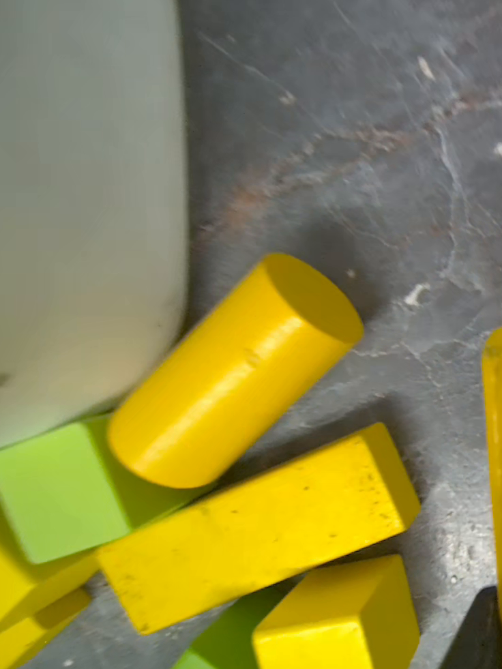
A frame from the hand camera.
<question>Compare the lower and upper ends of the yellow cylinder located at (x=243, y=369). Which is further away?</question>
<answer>The lower end</answer>
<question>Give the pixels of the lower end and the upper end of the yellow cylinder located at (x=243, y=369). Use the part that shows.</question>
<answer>(x=141, y=477) and (x=327, y=279)</answer>
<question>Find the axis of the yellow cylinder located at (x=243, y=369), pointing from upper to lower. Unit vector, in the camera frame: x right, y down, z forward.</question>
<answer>[-0.57, 0.68, 0.46]</answer>
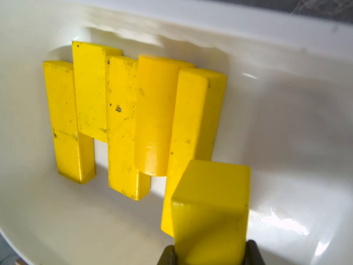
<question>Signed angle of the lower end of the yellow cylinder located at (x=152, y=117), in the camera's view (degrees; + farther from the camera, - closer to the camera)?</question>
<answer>21</answer>
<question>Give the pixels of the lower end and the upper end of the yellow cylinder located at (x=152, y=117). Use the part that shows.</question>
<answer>(x=147, y=175) and (x=158, y=56)</answer>
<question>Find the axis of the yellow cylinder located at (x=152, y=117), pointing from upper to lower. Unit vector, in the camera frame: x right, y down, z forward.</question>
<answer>[-0.15, 0.91, 0.38]</answer>
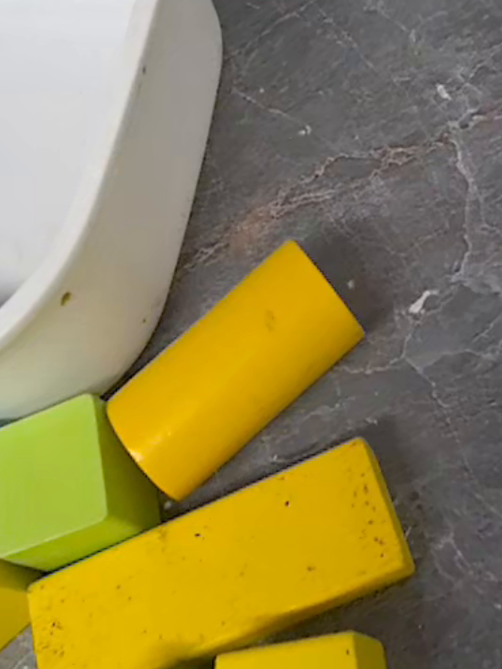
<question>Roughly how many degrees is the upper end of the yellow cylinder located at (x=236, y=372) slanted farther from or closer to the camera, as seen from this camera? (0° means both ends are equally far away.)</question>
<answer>5 deg closer to the camera</answer>
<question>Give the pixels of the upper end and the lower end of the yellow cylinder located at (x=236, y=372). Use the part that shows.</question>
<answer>(x=328, y=280) and (x=141, y=468)</answer>
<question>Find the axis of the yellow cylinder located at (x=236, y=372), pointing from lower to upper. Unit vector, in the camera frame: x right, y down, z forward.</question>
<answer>[0.73, -0.68, -0.05]</answer>
